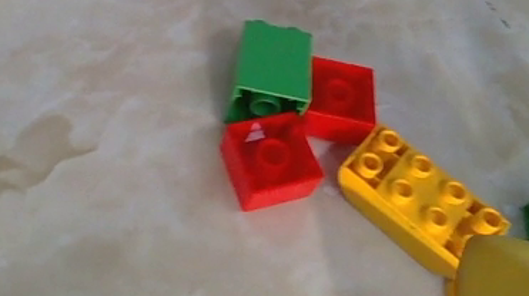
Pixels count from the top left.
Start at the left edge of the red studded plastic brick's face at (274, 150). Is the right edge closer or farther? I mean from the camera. farther
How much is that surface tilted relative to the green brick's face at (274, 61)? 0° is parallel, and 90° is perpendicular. 7°
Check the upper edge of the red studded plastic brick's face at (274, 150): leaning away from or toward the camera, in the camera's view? away
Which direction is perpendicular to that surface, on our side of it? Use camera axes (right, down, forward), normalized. x=0.26, y=-0.37, z=-0.89
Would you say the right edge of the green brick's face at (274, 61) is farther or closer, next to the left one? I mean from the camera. farther
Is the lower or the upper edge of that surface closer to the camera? lower
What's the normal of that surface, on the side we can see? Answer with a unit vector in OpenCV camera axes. x=0.23, y=-0.48, z=-0.85
